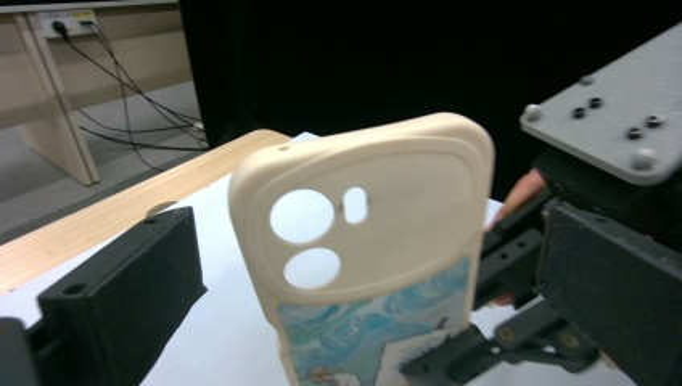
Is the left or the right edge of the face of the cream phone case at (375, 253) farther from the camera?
right
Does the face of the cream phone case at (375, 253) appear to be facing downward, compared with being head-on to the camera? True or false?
true
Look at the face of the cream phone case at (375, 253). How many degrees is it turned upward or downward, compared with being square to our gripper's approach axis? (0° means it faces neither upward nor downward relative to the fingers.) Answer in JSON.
{"direction": "down", "degrees": 12}
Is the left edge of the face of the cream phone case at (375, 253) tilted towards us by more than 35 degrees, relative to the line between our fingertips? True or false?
false
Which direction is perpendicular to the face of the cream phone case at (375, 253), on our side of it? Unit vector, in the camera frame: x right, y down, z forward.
x=0.26, y=0.47, z=-0.84
